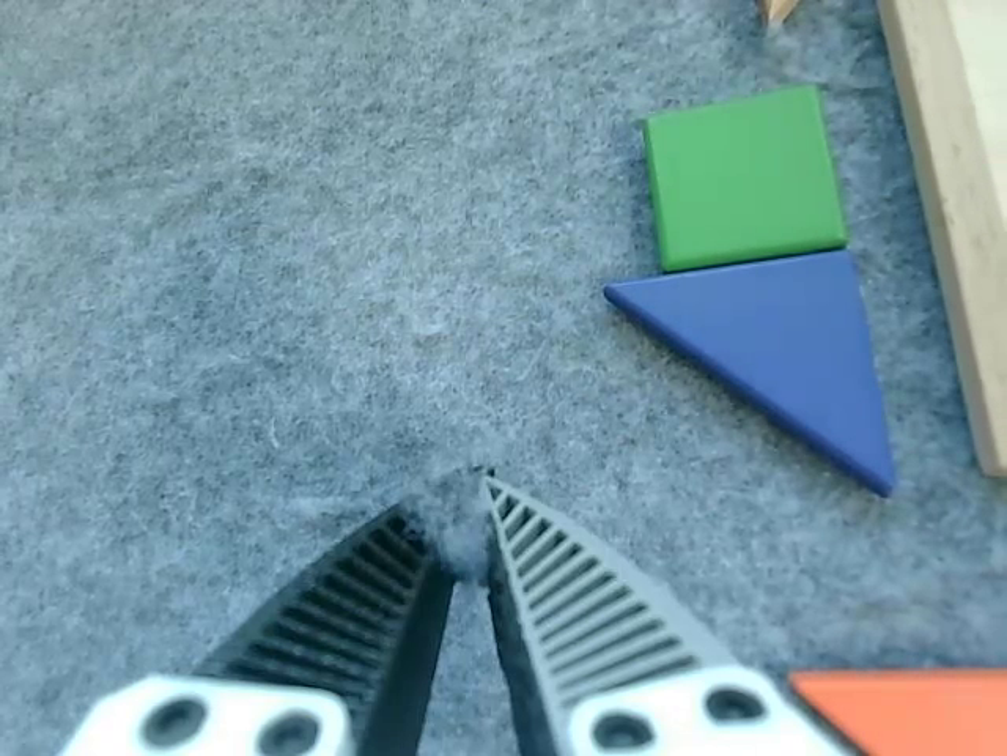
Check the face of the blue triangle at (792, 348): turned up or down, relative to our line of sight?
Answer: Up.
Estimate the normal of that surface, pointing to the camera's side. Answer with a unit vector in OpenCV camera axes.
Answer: [-0.26, -0.19, -0.95]
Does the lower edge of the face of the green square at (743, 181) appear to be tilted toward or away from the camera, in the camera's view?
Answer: Toward.
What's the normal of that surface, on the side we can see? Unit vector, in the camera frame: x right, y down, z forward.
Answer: [-0.26, -0.19, -0.95]
